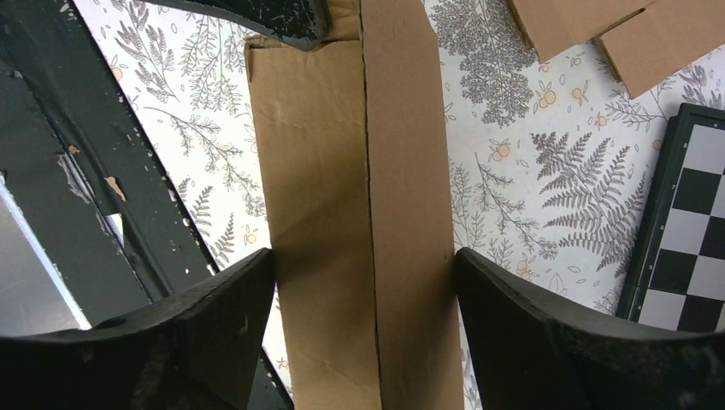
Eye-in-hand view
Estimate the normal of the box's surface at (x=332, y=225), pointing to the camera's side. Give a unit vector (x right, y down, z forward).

(-0.39, 0.17, -0.90)

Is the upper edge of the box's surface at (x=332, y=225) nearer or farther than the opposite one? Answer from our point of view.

nearer

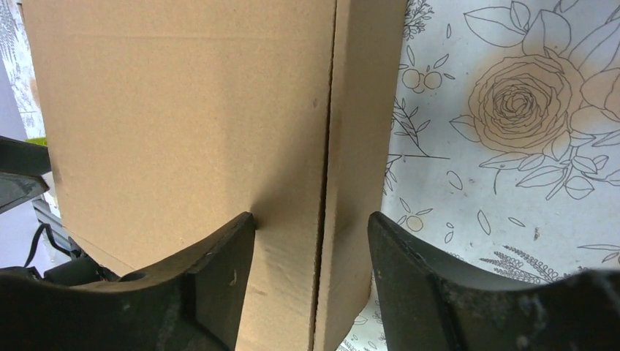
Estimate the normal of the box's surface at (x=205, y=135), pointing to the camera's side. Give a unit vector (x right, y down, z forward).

(-0.52, 0.26, -0.81)

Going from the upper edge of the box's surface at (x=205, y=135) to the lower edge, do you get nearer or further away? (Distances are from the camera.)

further away

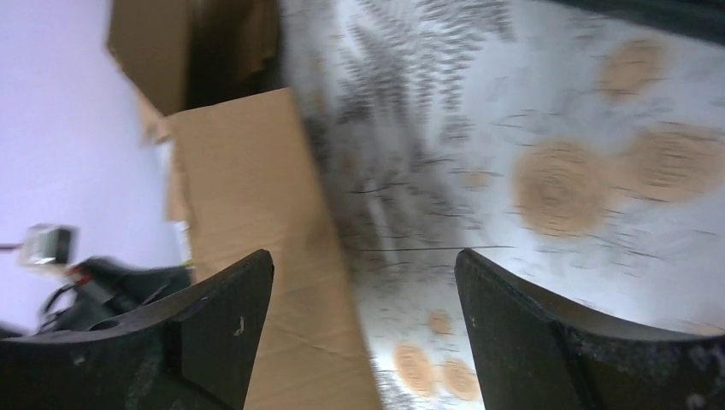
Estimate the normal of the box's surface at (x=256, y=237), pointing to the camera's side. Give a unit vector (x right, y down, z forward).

(0.11, -0.13, -0.99)

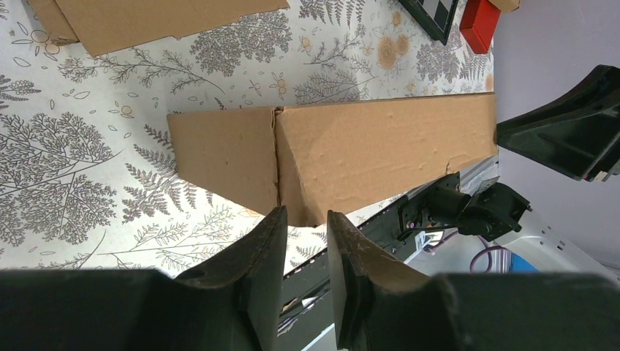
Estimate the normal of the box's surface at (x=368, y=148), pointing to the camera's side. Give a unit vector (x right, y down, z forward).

(0.65, 0.06, -0.76)

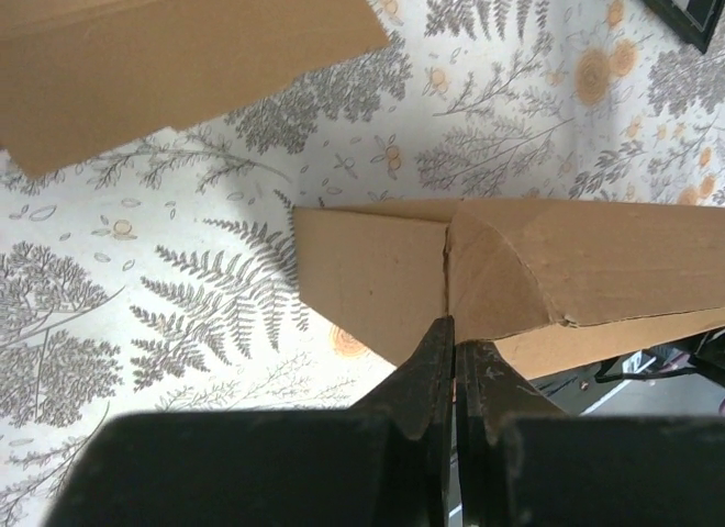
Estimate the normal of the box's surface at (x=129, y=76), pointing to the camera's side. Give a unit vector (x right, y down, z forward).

(0.06, -0.16, -0.99)

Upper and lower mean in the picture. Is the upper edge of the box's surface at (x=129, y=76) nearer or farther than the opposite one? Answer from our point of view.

farther

